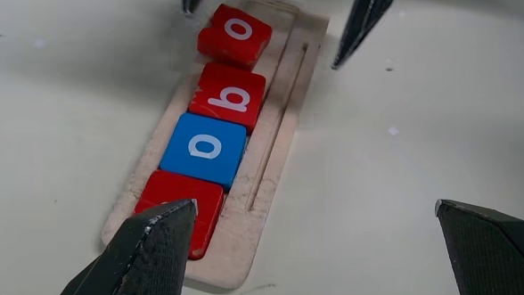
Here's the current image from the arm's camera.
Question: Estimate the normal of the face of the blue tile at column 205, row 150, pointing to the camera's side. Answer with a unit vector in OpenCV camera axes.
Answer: (0.09, -0.52, -0.85)

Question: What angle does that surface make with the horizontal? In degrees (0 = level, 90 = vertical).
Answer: 2 deg

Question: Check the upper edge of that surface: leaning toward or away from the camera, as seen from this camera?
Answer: Away from the camera

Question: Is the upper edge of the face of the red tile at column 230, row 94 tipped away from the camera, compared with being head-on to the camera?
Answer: Yes

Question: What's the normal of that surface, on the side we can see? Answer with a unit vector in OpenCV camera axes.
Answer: (0.12, -0.51, -0.85)

